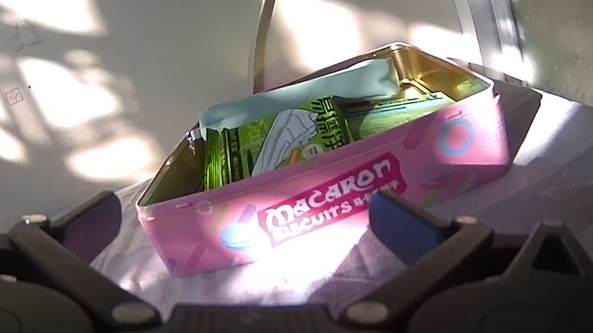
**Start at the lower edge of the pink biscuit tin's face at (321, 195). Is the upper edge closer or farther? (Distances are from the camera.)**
closer

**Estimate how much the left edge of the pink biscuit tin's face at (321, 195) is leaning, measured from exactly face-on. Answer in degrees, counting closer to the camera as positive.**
5

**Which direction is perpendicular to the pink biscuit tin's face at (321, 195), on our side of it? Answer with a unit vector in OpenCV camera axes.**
(0.01, 0.40, -0.91)

